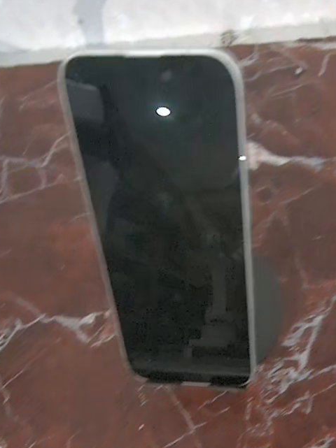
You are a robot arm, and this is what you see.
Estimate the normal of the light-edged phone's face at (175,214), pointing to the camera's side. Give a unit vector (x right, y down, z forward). (-0.30, 0.36, -0.88)
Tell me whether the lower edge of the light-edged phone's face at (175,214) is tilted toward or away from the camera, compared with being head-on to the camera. away
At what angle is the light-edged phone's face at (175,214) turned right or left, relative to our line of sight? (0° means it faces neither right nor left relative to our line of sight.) left by 18°
